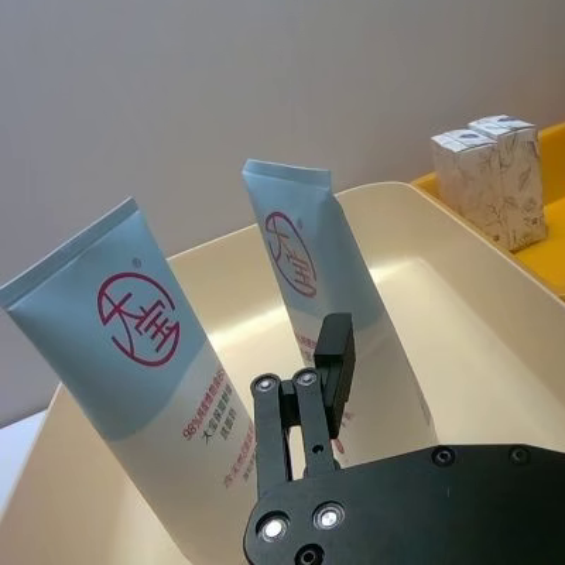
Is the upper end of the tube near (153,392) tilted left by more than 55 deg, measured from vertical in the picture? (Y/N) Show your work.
Ends: upper (57,227); lower (250,555)
Result: N
